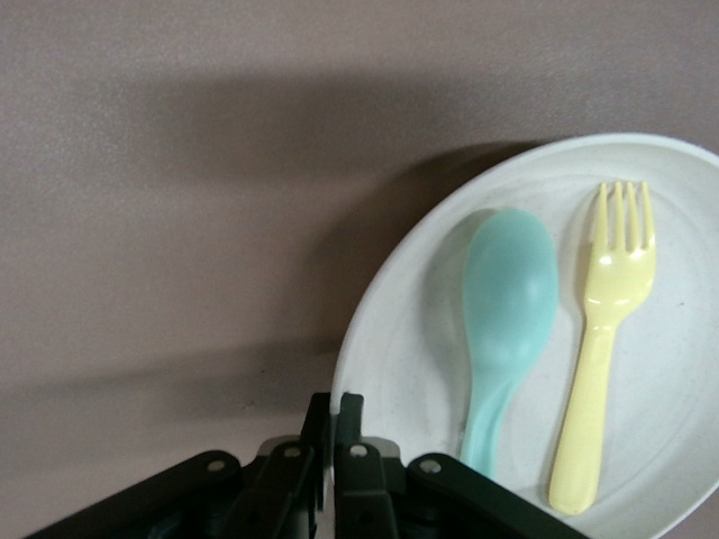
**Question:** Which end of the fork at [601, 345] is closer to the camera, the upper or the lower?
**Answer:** Upper.

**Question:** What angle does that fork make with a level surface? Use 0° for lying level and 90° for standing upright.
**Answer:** 1°.

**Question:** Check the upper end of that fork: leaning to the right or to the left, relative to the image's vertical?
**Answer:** Right.

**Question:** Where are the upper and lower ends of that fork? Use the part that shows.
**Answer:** [637, 181] and [562, 512]

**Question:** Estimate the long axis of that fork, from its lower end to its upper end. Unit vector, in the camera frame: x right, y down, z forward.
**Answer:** x=0.01, y=-0.94, z=-0.33

